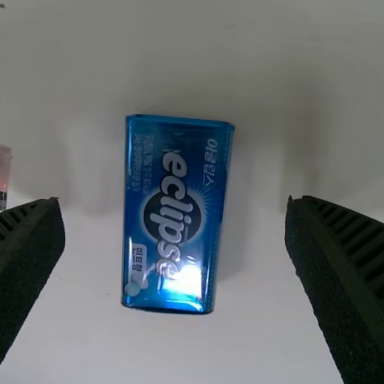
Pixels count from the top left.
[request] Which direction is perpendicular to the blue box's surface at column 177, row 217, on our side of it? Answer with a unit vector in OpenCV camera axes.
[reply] (-0.04, 0.25, -0.97)
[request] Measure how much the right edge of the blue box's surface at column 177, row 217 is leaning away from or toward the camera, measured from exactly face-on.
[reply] 5° toward.
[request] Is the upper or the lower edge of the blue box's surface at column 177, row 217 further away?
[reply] Lower.
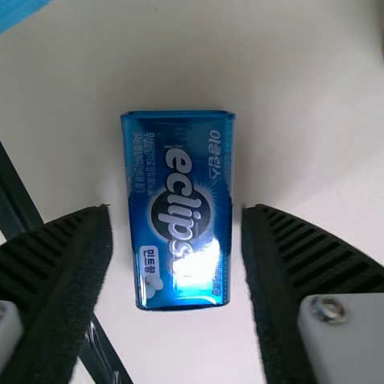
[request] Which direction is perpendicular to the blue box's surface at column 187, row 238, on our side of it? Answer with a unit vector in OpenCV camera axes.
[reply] (0.05, 0.29, -0.96)
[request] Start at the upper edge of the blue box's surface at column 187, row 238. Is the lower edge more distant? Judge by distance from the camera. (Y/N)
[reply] Y
